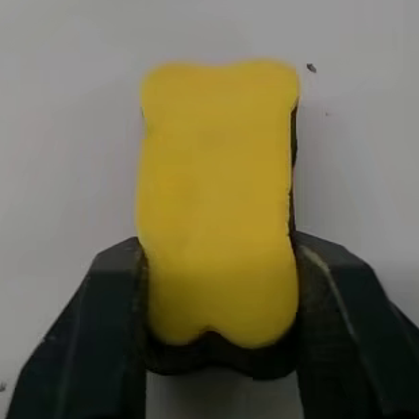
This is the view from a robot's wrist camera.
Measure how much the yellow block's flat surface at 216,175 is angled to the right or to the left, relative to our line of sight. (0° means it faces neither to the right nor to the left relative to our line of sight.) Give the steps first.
Normal (right, down, forward): x=-0.03, y=-0.53, z=-0.85
Result: to the left by 2°
